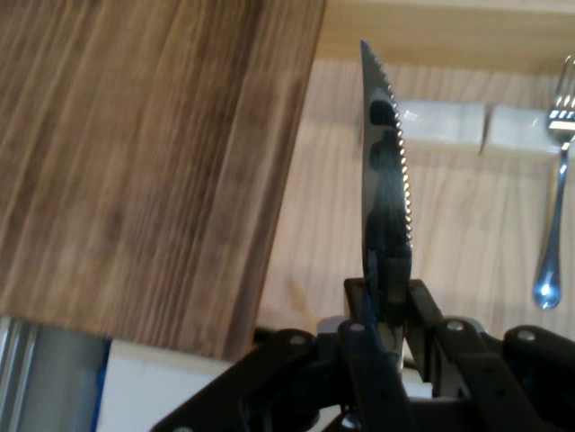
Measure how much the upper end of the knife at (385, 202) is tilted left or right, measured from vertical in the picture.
Left by 3°

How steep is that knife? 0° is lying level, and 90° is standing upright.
28°

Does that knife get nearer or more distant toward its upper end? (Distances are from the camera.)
Nearer

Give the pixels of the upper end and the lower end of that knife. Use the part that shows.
(377, 39) and (394, 364)

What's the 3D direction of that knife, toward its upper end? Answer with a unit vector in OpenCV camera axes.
[-0.08, -0.99, -0.15]

